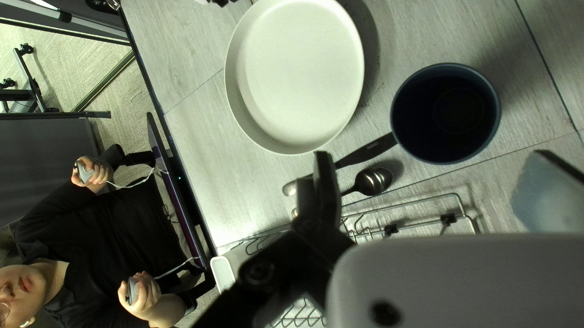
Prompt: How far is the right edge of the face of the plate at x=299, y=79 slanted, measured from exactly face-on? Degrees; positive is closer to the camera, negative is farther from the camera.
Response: 31

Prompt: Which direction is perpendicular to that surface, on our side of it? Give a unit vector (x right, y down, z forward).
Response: [-0.53, 0.16, -0.84]

